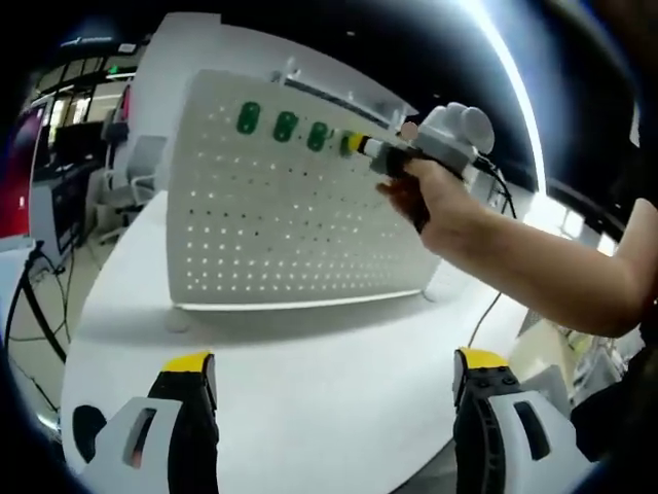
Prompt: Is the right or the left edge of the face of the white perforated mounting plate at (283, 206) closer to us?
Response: the left edge

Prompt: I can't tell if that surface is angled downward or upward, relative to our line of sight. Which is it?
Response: downward

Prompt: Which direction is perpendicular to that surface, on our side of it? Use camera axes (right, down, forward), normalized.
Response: [0.45, 0.47, -0.76]

